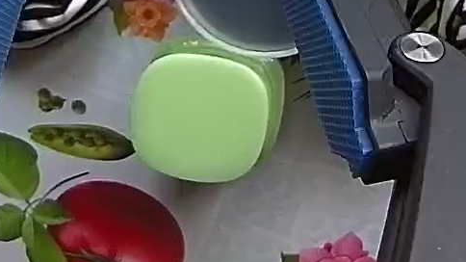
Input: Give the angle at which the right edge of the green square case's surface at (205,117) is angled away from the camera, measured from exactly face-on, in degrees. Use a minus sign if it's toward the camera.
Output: -11
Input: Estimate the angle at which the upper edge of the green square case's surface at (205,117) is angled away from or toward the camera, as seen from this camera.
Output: toward the camera by 13 degrees
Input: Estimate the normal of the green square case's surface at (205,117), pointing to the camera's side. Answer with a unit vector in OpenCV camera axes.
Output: (-0.13, 0.25, -0.96)
